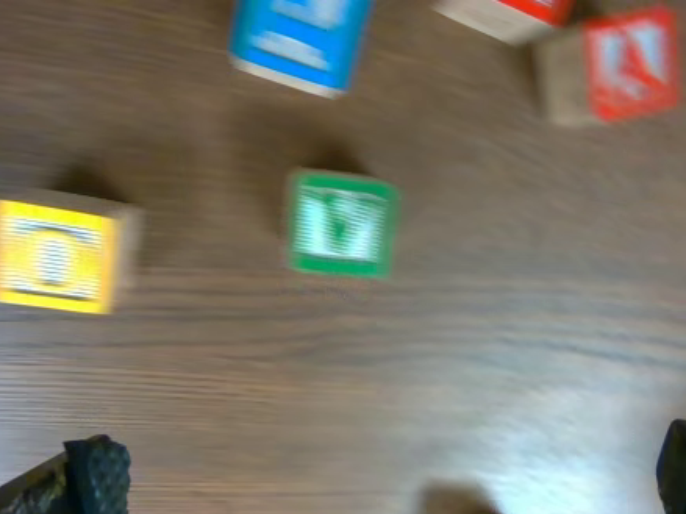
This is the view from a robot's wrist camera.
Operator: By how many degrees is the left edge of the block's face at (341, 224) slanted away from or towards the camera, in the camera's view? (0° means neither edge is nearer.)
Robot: towards by 5°
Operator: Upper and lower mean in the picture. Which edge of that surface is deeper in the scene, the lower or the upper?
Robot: lower
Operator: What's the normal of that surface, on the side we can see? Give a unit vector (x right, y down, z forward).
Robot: [0.09, 0.22, -0.97]
